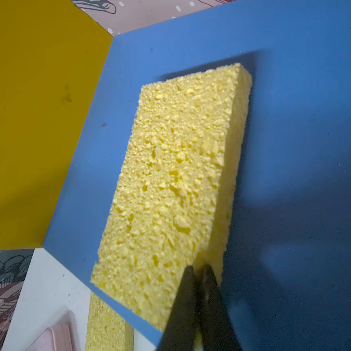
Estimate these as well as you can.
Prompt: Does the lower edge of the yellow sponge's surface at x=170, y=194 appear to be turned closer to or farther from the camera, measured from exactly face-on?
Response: Closer to the camera

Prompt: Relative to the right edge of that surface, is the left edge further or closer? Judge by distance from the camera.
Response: Further

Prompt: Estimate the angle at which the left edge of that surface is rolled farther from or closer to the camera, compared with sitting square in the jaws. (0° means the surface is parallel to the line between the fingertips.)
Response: Farther from the camera by 32°

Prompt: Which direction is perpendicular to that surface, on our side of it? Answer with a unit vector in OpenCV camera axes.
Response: [-0.60, -0.22, -0.77]

